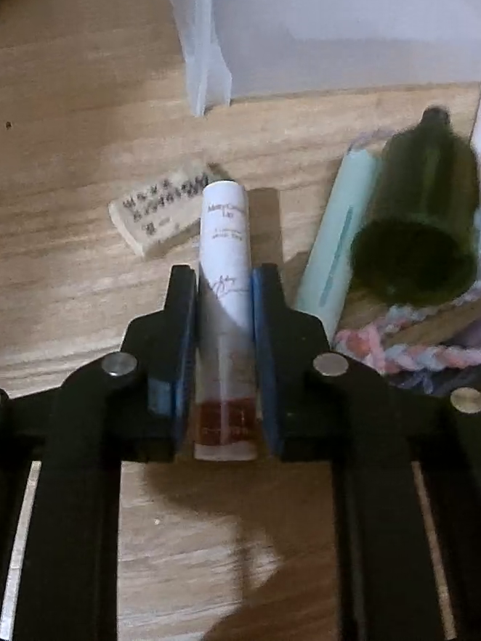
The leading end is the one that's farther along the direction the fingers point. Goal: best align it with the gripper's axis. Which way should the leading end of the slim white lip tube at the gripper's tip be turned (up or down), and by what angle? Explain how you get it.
Ends: upper column 222, row 181; lower column 229, row 460
Axis, lower to upper (right, down, forward): [-0.04, -0.93, 0.37]
Fingers: [-0.04, -0.57, 0.82]
Result: Turn it 33° down.
